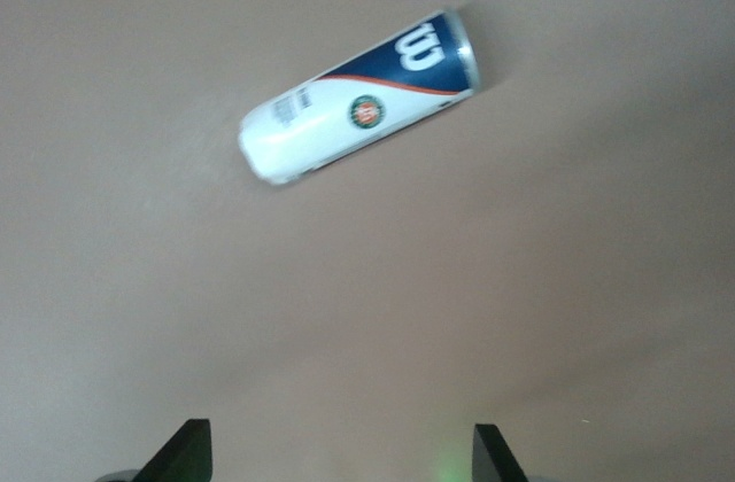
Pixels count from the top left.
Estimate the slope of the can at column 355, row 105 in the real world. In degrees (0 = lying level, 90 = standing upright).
1 degree
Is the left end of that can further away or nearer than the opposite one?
Further away
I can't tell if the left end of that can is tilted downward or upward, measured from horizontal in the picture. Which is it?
Down
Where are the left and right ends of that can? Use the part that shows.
column 247, row 161 and column 471, row 45
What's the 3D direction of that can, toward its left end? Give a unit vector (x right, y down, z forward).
x=-0.89, y=0.38, z=0.23
